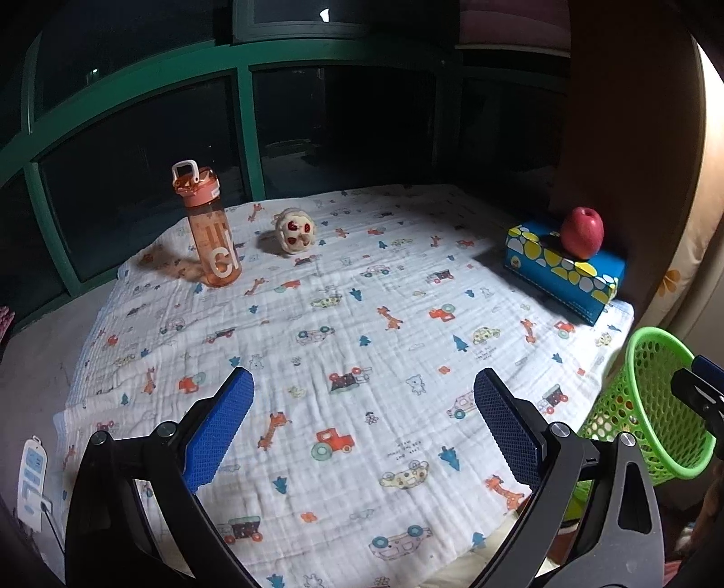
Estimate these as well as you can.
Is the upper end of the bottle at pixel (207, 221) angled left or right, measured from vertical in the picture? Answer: Left
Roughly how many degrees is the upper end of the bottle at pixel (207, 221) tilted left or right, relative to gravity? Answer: 0°
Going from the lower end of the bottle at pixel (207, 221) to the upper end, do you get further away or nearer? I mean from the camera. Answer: Nearer
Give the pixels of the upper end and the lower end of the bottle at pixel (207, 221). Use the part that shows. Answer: (192, 157) and (228, 285)
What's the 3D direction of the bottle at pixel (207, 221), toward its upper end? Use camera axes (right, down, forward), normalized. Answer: x=-0.04, y=-0.78, z=-0.62
